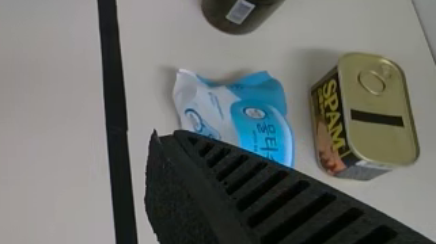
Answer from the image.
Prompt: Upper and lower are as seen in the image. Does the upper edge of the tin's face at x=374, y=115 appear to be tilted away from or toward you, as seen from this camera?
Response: Away from me

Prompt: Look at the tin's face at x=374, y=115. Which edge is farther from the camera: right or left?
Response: The right edge

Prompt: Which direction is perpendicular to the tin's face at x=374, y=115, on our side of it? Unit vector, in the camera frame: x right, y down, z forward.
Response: (0.34, -0.43, -0.83)

